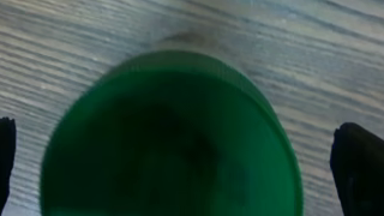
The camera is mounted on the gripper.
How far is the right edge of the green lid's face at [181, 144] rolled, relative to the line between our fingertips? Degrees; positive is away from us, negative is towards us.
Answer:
-4
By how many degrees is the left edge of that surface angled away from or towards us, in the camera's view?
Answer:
3 degrees away
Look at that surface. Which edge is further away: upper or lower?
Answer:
Lower
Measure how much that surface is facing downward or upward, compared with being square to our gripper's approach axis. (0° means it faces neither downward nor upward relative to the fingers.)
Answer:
27 degrees up
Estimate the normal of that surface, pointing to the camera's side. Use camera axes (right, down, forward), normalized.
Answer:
x=-0.03, y=0.24, z=-0.97
